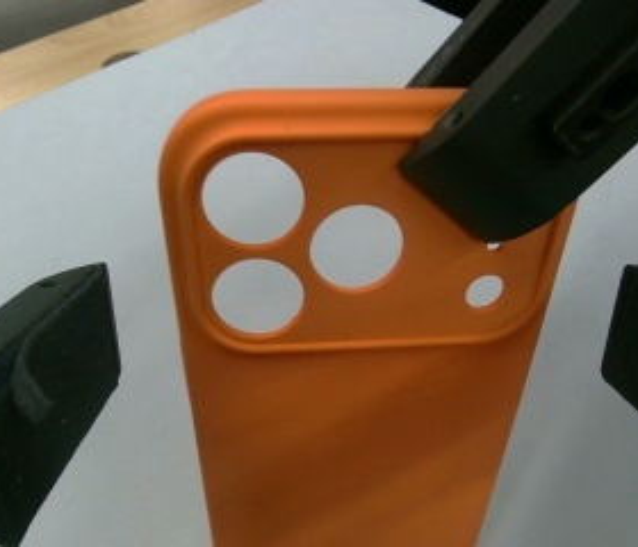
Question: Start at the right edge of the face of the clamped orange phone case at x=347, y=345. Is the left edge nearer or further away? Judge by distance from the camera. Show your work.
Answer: Normal (right, down, forward): [0.09, 0.49, -0.87]
Result: Nearer.

